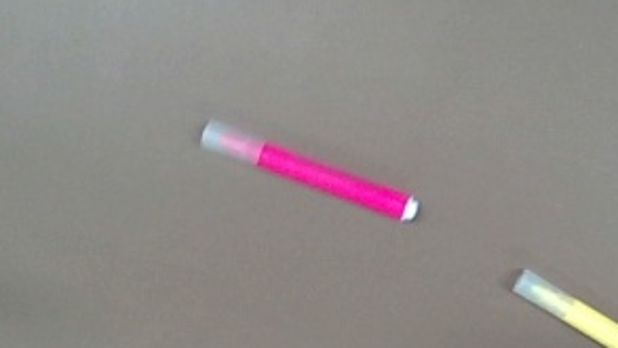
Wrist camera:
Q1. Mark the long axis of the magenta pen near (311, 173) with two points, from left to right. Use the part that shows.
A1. (203, 132) and (416, 212)

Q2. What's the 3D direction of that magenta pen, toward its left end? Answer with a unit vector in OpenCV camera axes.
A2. (-0.93, -0.34, 0.12)

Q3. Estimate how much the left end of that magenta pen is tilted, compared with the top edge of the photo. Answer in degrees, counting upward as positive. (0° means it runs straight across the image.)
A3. 21

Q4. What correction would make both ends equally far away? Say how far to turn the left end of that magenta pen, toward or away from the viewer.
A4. Turn it 7° toward the viewer.

